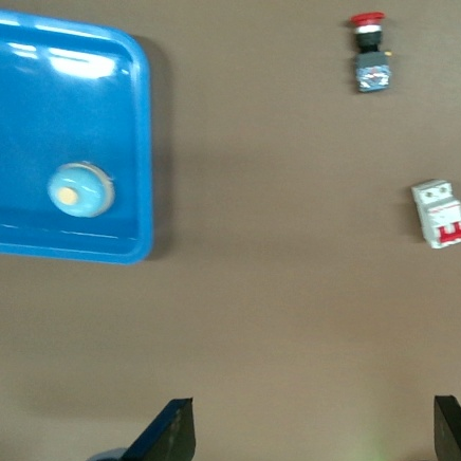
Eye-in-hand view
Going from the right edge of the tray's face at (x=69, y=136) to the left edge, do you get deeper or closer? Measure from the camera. deeper
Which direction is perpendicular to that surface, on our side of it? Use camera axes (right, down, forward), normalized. [-0.20, 0.30, -0.93]
